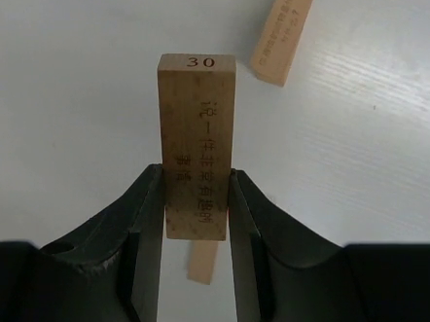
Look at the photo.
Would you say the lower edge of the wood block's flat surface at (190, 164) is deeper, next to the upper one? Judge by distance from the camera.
Yes.
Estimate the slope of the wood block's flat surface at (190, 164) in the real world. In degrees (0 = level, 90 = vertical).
22°.
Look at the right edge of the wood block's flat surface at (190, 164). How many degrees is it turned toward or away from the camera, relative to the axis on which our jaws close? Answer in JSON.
{"direction": "toward", "degrees": 5}
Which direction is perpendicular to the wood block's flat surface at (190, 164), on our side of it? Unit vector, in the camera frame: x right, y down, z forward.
(-0.05, 0.59, -0.80)
